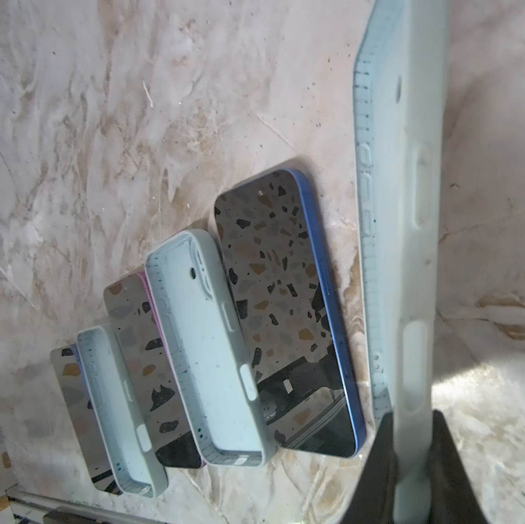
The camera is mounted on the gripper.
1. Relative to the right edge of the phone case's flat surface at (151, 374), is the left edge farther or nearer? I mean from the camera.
Farther.
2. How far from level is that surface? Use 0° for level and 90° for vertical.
3°.
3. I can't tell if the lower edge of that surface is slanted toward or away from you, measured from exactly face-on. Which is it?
Away.
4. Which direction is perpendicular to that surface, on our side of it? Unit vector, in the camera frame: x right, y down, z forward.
(-0.75, 0.19, -0.63)
